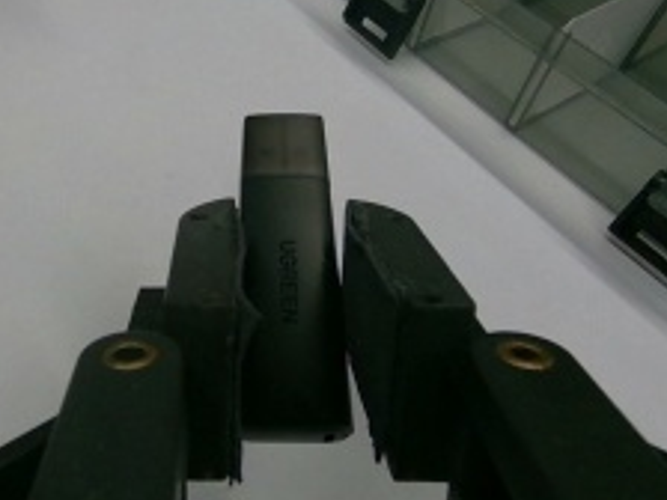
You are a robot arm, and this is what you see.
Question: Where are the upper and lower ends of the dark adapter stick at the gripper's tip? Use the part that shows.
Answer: (281,115) and (300,439)

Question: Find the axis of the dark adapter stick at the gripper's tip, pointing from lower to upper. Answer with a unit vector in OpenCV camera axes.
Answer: (-0.08, -0.92, 0.39)

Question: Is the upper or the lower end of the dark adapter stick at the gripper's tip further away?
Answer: the upper end

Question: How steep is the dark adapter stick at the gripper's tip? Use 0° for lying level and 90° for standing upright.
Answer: 12°

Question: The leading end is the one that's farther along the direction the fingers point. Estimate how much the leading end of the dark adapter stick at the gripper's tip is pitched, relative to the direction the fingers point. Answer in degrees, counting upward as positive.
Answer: 45

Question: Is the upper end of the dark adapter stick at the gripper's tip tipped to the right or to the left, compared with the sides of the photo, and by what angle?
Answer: to the left by 3°

